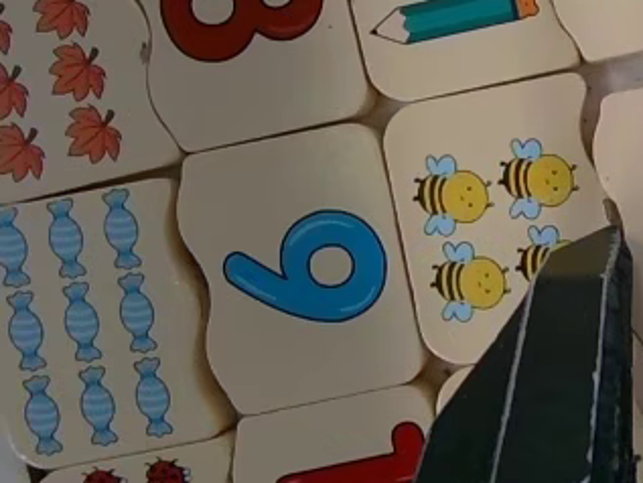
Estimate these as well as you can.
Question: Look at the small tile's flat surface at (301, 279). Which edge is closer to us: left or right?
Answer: Right.

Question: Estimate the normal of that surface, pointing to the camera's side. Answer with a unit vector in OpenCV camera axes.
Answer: [-0.36, 0.10, -0.93]

